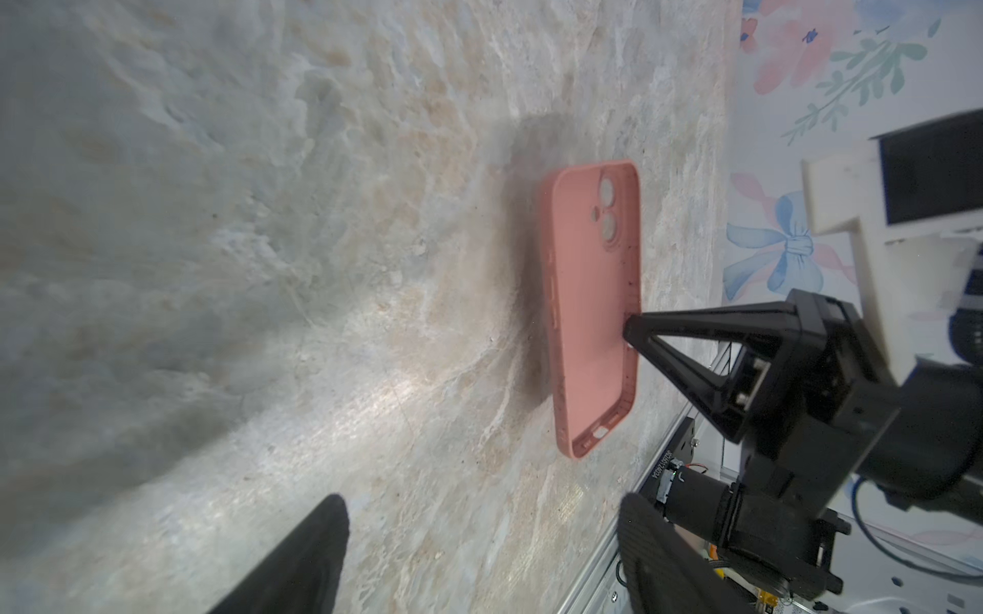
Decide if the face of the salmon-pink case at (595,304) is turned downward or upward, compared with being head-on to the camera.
Downward.
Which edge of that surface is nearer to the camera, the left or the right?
The left edge.
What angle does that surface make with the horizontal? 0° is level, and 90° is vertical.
2°.
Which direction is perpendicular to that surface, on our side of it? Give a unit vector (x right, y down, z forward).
x=0.67, y=0.14, z=-0.73
